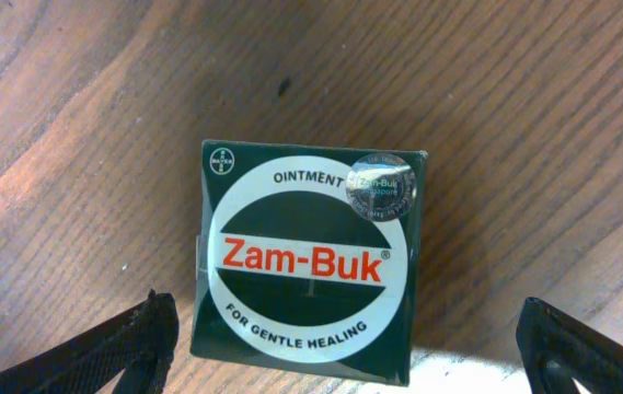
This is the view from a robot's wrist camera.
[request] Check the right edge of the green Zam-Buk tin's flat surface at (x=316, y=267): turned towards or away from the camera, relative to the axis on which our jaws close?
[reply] Towards the camera
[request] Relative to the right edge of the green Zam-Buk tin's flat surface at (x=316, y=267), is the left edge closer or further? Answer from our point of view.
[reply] Further
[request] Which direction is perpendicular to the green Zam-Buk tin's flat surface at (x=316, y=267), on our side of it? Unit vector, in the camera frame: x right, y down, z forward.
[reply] [-0.26, -0.01, -0.97]
